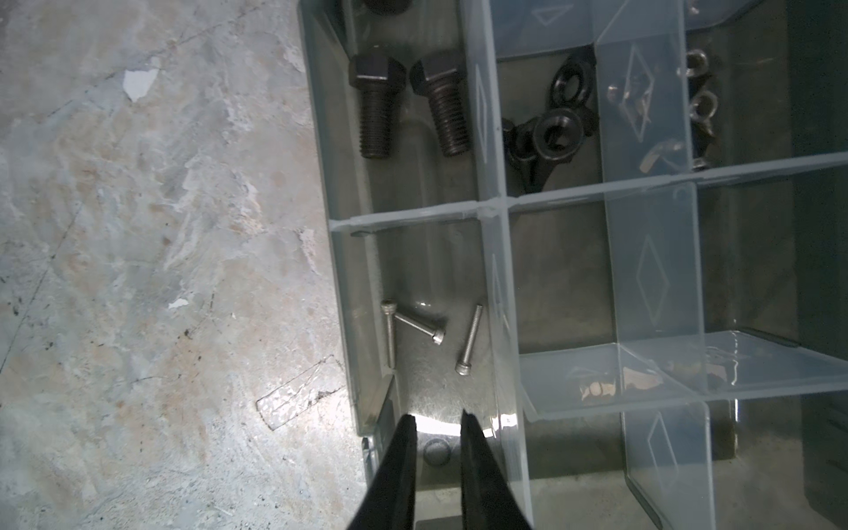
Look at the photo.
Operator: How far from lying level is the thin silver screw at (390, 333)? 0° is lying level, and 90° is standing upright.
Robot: 1 degree
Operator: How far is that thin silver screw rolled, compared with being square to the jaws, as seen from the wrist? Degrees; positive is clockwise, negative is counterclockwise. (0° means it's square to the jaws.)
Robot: -4
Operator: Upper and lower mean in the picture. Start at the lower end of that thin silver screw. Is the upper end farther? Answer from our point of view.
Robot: No
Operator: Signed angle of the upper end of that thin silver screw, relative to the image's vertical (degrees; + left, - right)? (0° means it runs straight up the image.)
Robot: 4
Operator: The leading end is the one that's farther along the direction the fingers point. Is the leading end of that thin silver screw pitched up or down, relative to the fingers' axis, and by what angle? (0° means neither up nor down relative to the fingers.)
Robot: 69 degrees up
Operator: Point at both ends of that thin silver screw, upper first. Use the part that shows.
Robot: (388, 299) and (392, 368)
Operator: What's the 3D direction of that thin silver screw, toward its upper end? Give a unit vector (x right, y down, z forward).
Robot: (-0.05, -0.99, -0.10)
